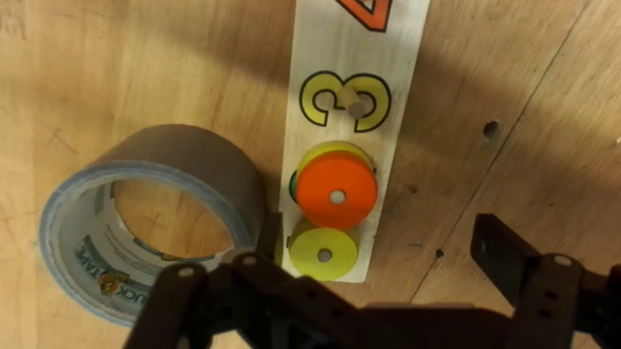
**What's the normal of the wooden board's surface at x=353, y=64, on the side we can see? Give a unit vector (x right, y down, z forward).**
(0.03, 0.40, -0.92)

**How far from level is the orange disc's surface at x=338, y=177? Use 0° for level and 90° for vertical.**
3°

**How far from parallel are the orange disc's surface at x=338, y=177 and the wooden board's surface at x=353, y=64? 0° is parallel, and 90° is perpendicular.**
4°

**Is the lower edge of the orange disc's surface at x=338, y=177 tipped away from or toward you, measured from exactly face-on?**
away

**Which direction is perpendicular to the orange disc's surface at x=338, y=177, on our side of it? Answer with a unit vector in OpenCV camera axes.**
(-0.05, 0.40, -0.92)

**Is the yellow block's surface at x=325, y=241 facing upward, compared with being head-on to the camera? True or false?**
false

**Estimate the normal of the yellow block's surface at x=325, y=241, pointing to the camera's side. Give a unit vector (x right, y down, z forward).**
(-0.03, 0.42, -0.91)

